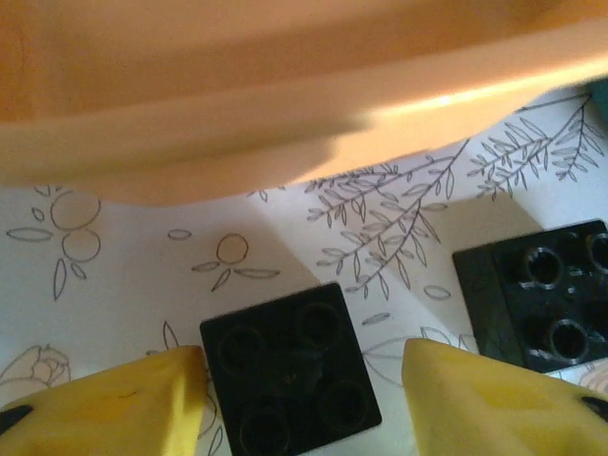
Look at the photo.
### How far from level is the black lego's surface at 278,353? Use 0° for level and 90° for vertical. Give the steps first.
Normal (right, down, forward): x=-0.05, y=-0.21, z=-0.98
Up: x=0.12, y=-0.13, z=-0.98
Result: 11°

